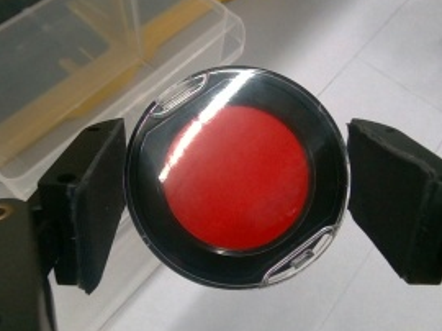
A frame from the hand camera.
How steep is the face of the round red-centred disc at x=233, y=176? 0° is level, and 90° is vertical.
16 degrees

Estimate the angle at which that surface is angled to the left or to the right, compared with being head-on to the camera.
to the right by 4 degrees

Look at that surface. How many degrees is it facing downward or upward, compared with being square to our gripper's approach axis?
upward by 28 degrees

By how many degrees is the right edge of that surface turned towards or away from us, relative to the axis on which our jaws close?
away from us by 1 degree

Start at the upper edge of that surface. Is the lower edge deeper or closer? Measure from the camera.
closer

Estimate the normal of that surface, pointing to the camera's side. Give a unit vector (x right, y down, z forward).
[0.04, -0.20, -0.98]

